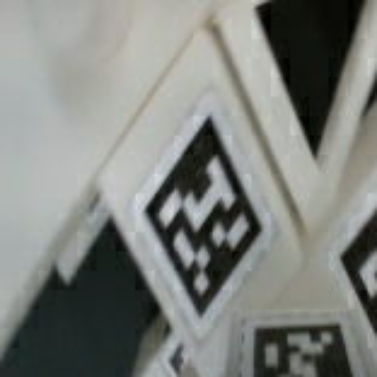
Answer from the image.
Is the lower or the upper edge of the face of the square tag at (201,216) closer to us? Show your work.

Normal (right, down, forward): (-0.16, 0.21, -0.96)
Result: Upper.

